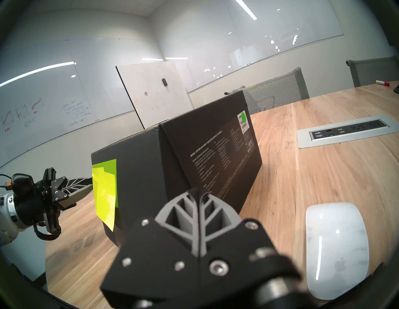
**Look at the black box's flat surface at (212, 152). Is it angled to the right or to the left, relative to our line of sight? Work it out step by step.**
Normal (right, down, forward): x=0.76, y=-0.10, z=-0.64
Result: To the right

